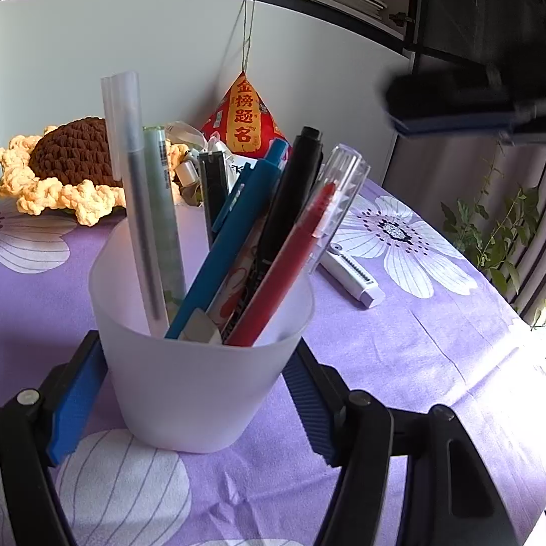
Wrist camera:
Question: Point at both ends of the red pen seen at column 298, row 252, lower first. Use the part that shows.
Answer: column 232, row 349 and column 357, row 152

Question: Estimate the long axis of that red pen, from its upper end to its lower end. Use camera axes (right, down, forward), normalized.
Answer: [-0.55, 0.83, 0.07]

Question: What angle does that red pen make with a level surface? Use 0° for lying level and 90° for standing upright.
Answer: 54 deg

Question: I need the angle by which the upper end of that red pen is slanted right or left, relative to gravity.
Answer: Right by 16 deg

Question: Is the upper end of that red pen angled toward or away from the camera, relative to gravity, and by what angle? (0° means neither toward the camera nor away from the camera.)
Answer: Away by 33 deg

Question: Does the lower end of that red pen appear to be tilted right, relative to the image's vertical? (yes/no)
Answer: No

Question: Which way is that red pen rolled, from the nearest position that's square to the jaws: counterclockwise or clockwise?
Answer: Clockwise

